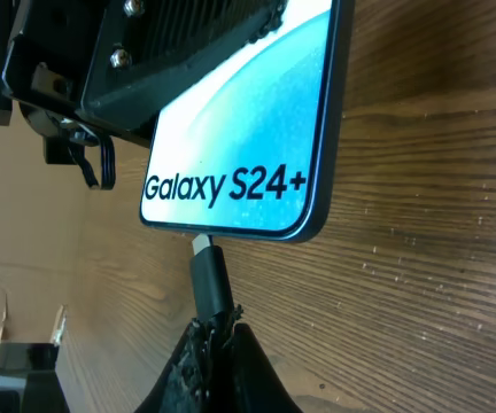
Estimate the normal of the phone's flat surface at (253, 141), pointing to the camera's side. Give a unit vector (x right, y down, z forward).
x=-0.66, y=-0.22, z=-0.72
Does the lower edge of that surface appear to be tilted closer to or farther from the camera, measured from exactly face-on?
Closer.
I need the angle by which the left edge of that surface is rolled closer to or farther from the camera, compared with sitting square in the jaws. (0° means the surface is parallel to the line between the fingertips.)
44° farther.
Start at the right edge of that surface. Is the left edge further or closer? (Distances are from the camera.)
Further.
